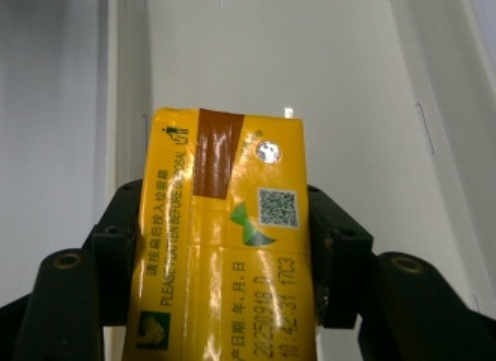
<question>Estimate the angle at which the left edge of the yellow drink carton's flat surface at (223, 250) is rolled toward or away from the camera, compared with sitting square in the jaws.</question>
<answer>0 deg</answer>
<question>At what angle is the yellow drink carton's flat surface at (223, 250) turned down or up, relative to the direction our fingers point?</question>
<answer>37 deg up</answer>
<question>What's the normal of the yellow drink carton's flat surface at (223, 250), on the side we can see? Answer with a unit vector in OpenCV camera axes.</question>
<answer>[0.19, -0.33, -0.92]</answer>
